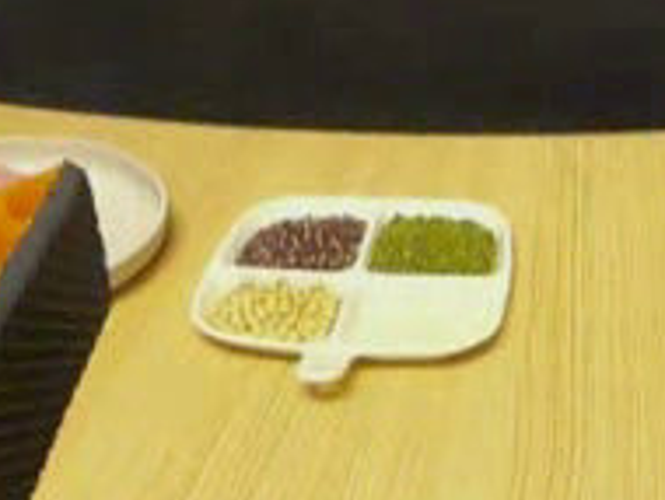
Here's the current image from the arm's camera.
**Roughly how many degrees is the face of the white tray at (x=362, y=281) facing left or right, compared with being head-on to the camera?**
left by 9°

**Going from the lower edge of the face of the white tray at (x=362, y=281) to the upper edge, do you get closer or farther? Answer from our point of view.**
farther

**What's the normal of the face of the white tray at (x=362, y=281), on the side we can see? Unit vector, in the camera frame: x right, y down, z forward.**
x=-0.10, y=-0.80, z=-0.59

